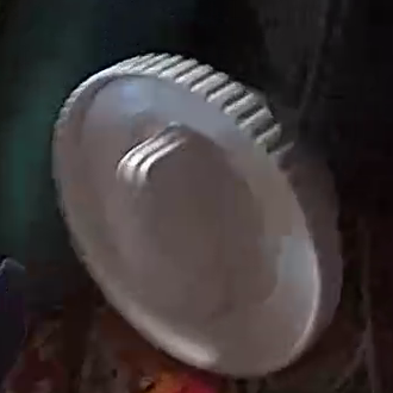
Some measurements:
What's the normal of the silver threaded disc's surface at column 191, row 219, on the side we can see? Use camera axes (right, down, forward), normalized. (-0.56, 0.43, -0.71)
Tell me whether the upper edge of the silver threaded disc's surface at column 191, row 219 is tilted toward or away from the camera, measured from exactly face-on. toward
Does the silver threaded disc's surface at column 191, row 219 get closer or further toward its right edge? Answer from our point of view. closer
